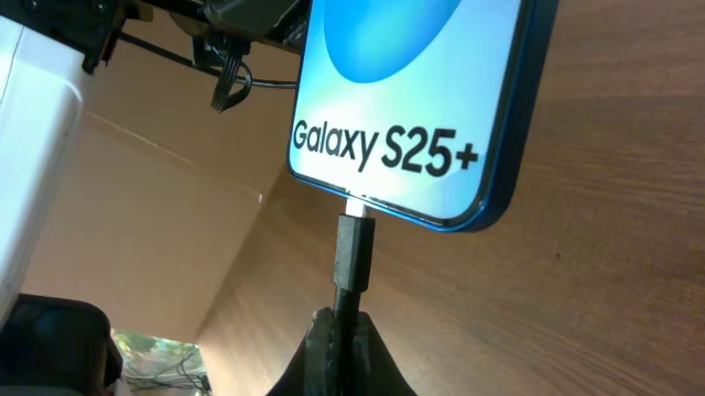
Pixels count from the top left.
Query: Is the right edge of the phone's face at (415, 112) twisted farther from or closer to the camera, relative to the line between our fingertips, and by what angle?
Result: Closer by 46 degrees
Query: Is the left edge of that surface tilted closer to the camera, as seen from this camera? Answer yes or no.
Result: No
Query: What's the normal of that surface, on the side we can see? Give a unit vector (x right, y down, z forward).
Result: [-0.71, -0.07, -0.70]
